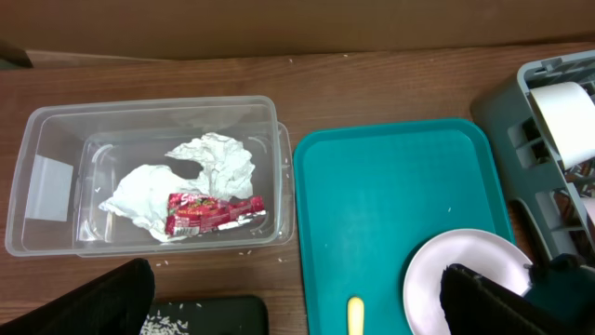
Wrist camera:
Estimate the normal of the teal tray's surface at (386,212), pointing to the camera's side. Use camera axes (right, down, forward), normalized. (0.00, -0.25, -0.97)
